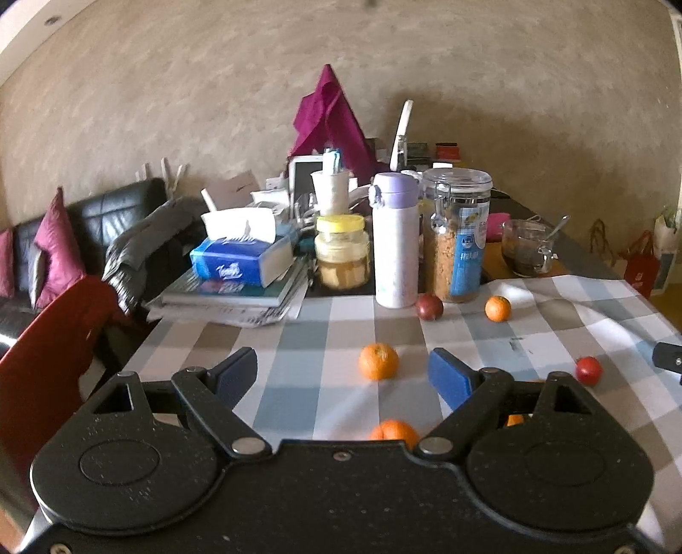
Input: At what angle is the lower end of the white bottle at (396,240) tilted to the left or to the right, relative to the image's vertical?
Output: right by 1 degree
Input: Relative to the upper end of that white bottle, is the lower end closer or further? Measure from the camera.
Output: further
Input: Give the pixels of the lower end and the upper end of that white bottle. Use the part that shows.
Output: (396,308) and (393,172)
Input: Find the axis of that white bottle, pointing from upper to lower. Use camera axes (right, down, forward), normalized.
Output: [0.09, 0.89, 0.44]
